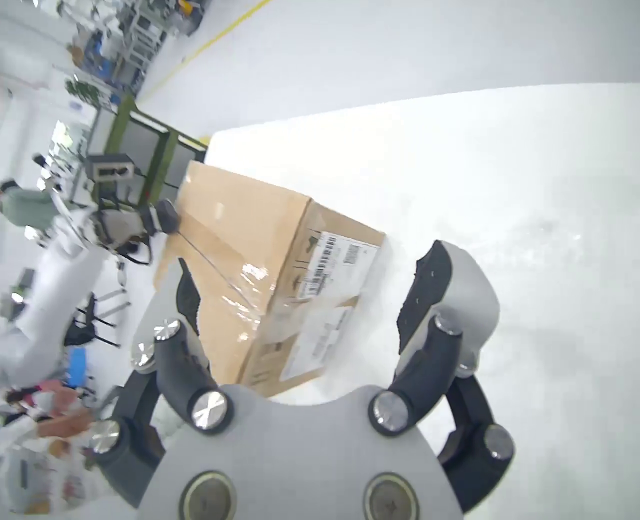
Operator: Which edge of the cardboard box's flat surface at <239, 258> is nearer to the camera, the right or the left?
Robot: Right
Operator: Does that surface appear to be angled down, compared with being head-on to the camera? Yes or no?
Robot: No
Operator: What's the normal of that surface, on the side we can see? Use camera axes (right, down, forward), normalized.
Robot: x=-0.61, y=-0.11, z=-0.79
